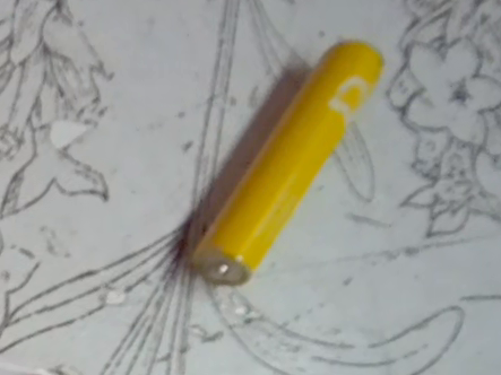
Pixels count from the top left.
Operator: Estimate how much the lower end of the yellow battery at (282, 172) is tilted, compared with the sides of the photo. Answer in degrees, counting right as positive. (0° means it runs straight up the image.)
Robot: -32
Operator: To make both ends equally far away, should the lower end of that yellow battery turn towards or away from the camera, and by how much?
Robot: Turn it 35 deg away from the camera.
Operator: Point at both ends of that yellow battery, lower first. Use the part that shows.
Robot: (214, 283) and (361, 42)
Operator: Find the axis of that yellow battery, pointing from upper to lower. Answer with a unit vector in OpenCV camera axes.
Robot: (-0.39, 0.74, -0.55)
